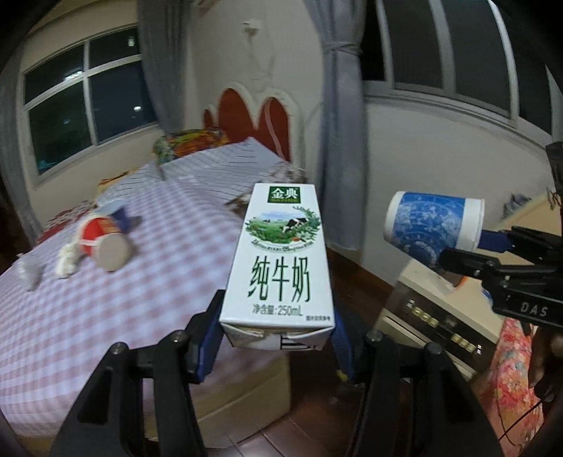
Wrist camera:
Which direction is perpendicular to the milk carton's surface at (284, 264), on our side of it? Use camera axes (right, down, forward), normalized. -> x=0.01, y=-0.76, z=-0.65
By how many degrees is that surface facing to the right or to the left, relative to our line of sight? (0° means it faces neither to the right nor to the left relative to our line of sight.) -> right by 2 deg
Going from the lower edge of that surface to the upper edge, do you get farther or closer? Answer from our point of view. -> farther
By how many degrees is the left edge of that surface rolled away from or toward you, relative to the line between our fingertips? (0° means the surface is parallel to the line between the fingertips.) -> away by 1 deg
